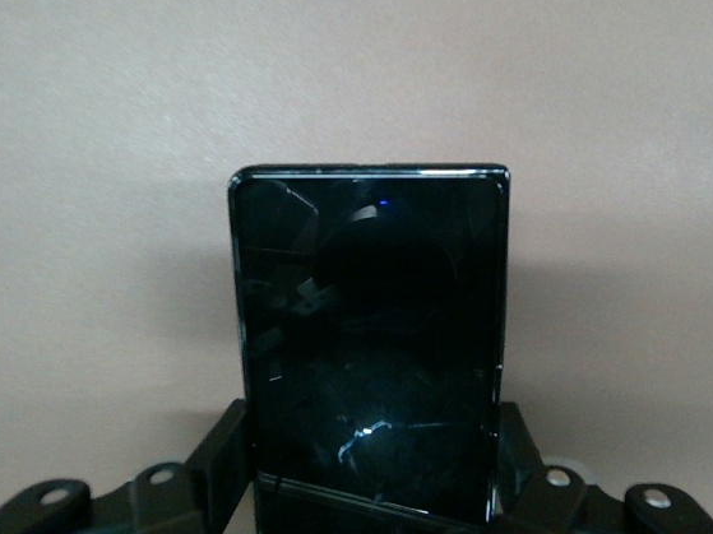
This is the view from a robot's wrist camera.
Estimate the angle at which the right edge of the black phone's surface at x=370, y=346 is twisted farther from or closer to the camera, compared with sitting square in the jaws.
2 degrees closer

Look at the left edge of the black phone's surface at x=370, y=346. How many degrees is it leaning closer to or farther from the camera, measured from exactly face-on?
6 degrees farther

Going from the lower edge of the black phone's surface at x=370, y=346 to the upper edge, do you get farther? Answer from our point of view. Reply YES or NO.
NO

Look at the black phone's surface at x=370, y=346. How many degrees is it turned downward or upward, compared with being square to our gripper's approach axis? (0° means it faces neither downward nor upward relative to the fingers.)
5 degrees down

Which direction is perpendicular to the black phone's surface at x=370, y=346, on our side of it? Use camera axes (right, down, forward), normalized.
[-0.13, 0.25, -0.96]

